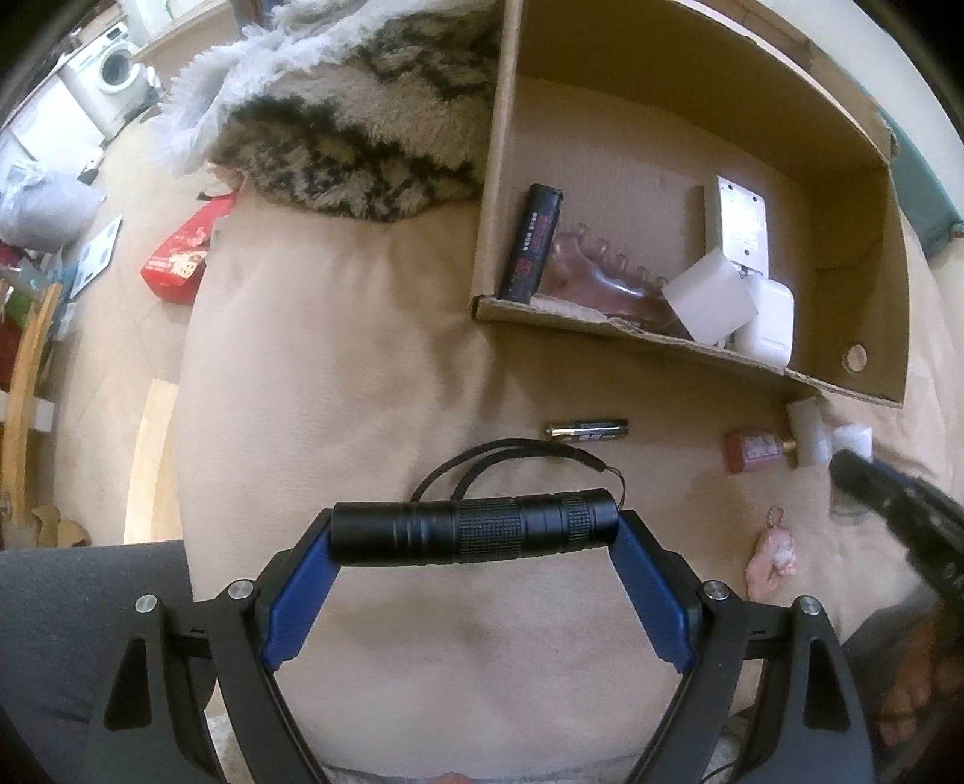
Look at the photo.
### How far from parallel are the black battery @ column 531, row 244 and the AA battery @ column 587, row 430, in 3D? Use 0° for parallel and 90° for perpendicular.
73 deg

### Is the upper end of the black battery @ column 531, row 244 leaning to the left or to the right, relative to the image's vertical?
right

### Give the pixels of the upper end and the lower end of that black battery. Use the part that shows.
column 548, row 186 and column 514, row 303

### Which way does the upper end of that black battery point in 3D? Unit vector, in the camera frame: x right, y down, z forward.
x=0.28, y=-0.96, z=-0.09

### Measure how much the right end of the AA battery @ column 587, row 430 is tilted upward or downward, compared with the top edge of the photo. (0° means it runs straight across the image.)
up by 3 deg

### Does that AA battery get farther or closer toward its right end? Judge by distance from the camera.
farther

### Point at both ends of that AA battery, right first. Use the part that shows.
column 629, row 428 and column 544, row 433

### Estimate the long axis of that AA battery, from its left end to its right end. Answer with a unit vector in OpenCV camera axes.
x=0.99, y=-0.03, z=0.13

